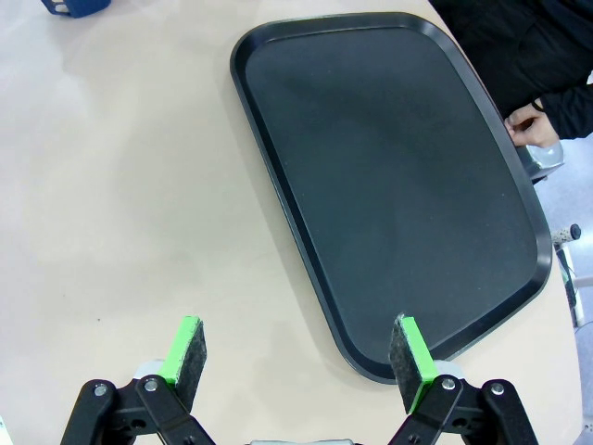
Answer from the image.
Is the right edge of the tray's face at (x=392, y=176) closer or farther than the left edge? Farther
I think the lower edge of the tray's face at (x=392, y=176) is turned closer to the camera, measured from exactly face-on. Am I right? Yes
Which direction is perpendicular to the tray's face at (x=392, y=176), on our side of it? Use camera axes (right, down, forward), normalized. (0.16, -0.23, -0.96)
